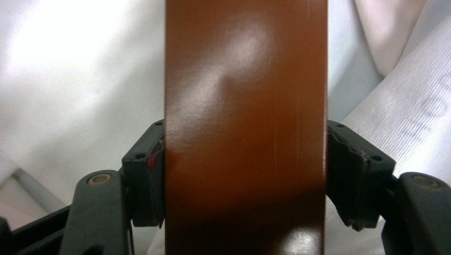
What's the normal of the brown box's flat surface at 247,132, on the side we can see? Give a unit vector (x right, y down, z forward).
[-0.03, 0.03, -1.00]
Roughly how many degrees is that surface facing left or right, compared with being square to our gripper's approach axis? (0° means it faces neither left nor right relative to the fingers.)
left by 2°
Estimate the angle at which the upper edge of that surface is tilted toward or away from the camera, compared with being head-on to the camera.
toward by 3°
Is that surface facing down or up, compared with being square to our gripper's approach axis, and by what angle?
up by 16°
